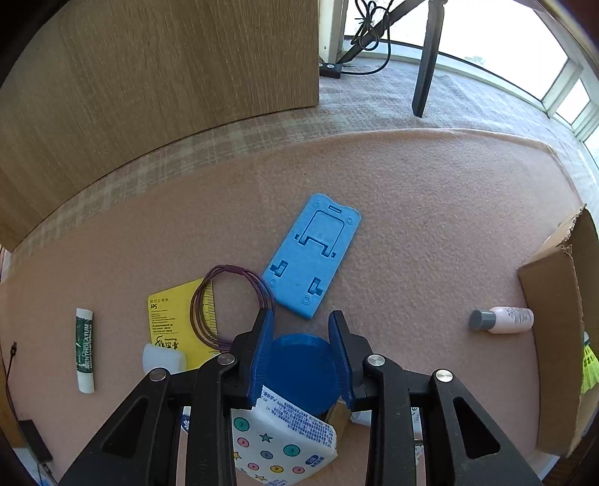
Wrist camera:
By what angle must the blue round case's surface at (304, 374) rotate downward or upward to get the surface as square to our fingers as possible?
Turn it 33° downward
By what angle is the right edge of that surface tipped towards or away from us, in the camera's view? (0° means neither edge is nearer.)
0°
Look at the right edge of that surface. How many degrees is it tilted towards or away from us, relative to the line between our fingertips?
2° towards us
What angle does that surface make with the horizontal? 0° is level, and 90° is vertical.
1°
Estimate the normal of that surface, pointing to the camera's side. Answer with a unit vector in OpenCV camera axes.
(-0.02, -0.36, -0.93)
